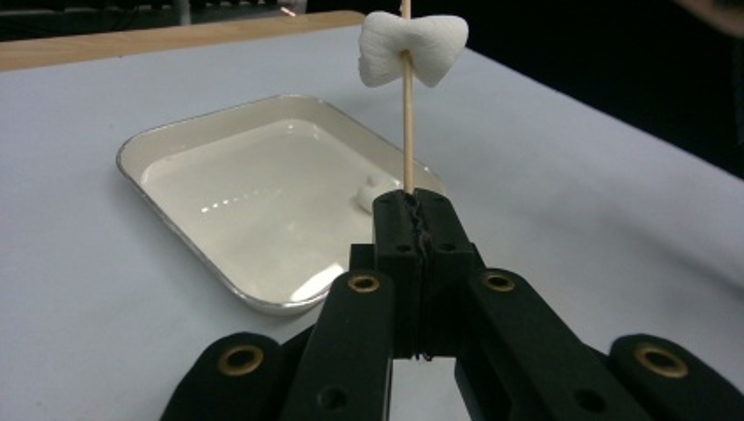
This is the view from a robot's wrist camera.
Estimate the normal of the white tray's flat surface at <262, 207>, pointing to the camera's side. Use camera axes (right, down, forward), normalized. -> (0.21, -0.72, -0.67)
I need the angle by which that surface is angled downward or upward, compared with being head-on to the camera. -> 46 degrees up.
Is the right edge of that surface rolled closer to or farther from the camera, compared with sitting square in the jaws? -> Farther.
